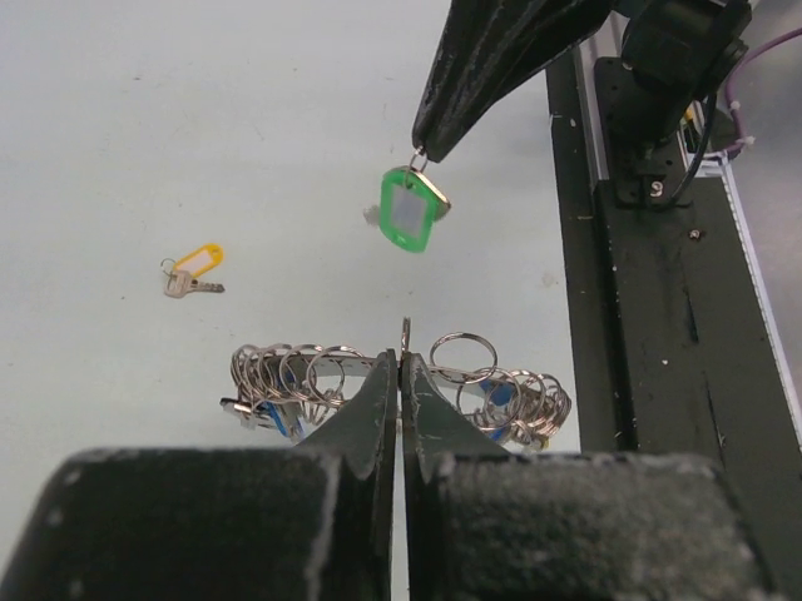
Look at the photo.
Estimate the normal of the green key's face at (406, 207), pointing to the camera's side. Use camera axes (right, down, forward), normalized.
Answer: (-0.48, 0.63, -0.61)
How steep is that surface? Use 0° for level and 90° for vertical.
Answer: 73°
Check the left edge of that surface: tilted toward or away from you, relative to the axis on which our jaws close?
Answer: Away
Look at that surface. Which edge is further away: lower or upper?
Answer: Lower
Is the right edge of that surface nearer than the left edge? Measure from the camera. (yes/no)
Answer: Yes
